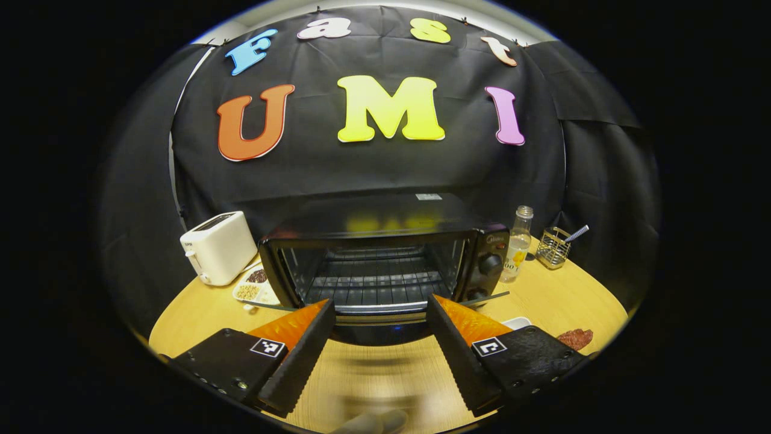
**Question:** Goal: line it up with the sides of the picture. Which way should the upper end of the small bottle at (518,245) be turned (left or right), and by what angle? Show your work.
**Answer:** Ends: upper (525,206); lower (507,283)
Result: Turn it 13 deg left

